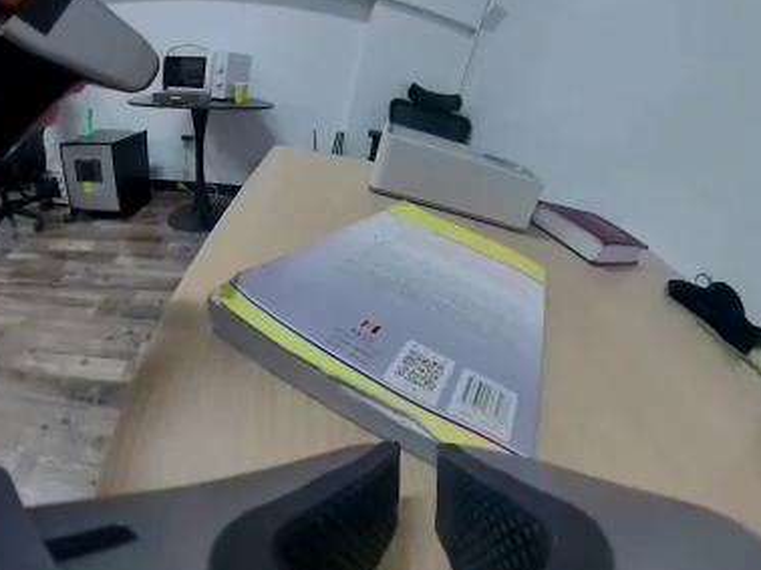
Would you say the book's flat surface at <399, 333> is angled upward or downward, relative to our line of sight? Up
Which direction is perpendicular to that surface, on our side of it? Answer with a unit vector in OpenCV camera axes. [0.19, -0.82, -0.54]
